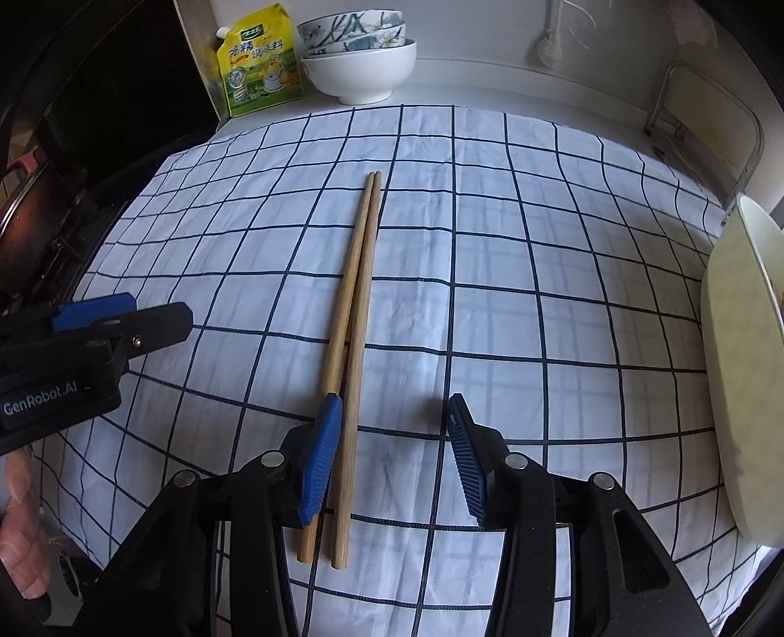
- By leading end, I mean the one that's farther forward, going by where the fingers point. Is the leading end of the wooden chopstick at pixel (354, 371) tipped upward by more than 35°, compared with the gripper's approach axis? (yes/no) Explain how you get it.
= Ends: upper (379, 172); lower (341, 569)
Axis, lower to upper (right, down, forward): (0.05, -0.88, 0.48)
Fingers: (0.00, -0.21, 0.98)
Result: Yes.
